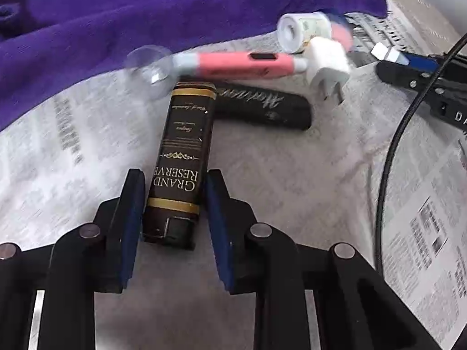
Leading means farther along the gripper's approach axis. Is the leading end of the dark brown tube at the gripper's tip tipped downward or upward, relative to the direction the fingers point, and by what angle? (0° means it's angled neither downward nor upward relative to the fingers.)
44 deg upward
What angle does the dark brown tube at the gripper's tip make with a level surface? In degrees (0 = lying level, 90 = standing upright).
8 deg
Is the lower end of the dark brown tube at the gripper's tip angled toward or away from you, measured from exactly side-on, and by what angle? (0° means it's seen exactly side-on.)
21 deg toward me
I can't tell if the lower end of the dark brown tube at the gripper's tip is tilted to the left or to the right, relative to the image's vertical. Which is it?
To the left
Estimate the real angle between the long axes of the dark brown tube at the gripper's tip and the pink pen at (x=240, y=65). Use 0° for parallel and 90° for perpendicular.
75 deg
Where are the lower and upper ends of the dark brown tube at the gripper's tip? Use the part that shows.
(x=168, y=246) and (x=194, y=80)
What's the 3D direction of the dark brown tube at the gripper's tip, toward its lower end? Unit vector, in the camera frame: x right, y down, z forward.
(-0.07, 0.95, -0.31)
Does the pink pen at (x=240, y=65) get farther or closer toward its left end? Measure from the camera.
Closer
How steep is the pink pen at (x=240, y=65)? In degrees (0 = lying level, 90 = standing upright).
1 deg
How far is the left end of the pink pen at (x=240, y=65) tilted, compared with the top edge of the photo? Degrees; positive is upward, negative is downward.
0
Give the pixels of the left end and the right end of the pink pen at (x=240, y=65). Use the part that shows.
(x=172, y=66) and (x=307, y=66)
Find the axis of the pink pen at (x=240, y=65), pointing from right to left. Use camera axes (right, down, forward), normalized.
(-0.94, 0.09, -0.32)
